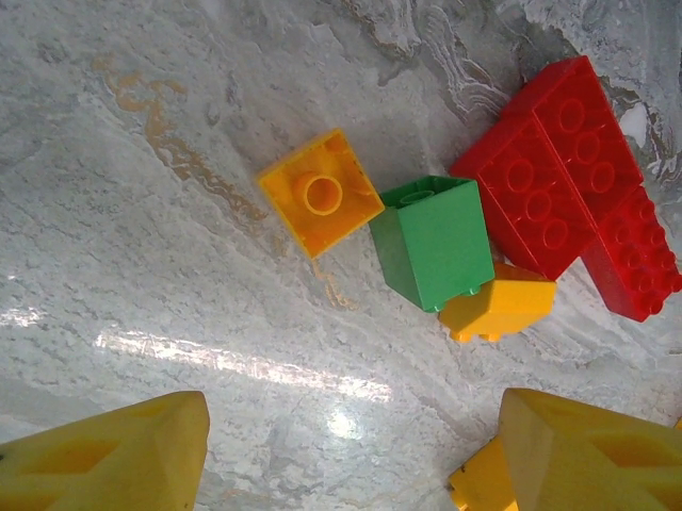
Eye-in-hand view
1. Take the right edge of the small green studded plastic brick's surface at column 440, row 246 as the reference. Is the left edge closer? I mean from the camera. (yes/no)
yes
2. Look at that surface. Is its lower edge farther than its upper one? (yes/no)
yes
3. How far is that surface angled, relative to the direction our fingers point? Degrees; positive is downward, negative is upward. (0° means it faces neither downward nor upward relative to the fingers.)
-12
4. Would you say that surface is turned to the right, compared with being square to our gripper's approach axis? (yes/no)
yes
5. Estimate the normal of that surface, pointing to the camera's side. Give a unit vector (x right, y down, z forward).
[0.29, 0.21, -0.93]
